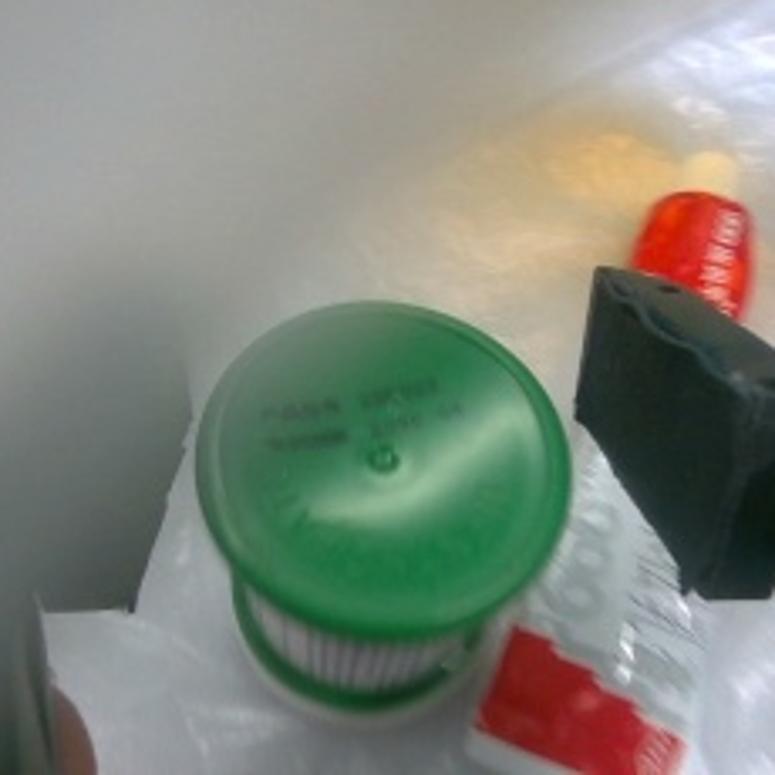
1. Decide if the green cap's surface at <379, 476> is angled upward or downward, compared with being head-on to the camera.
Up
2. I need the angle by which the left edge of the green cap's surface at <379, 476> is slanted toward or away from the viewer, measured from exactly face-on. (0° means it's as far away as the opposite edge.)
Toward by 5°
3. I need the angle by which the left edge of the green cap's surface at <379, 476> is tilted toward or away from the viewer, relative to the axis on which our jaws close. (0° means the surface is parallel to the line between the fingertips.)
Toward by 2°
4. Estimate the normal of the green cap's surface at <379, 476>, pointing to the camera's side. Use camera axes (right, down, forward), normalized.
(0.09, -0.52, -0.85)
